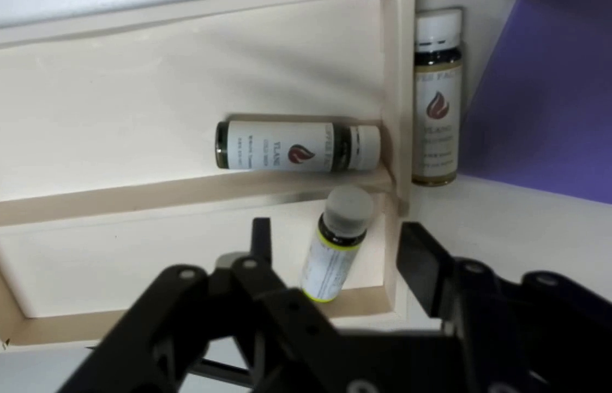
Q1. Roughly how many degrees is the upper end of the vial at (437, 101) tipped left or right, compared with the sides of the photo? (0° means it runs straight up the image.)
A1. Right by 3 degrees.

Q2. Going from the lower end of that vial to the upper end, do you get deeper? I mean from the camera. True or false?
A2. False.

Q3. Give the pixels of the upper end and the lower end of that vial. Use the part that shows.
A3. (442, 9) and (432, 185)

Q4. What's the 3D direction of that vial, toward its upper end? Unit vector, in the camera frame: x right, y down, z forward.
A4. x=-0.09, y=-0.89, z=-0.45

